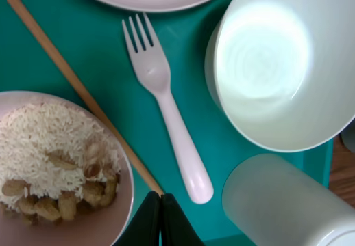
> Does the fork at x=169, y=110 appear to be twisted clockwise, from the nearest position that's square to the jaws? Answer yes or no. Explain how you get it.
Ends: upper x=130, y=16; lower x=206, y=202
Axis, lower to upper (right, down, forward): [-0.37, -0.90, -0.24]
Fingers: [-0.06, -0.44, 0.90]
Result: No.
